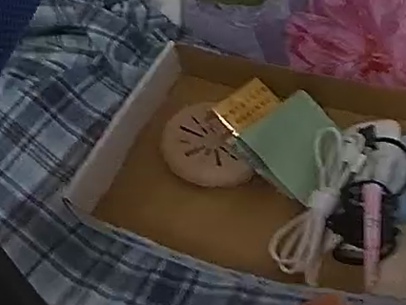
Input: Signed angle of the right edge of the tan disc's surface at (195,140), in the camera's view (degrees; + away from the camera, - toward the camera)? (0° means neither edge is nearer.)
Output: -5
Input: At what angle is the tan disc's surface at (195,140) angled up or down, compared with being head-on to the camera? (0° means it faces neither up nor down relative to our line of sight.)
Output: Up by 32 deg.
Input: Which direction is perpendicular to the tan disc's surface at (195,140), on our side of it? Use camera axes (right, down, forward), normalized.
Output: [-0.07, -0.52, -0.85]
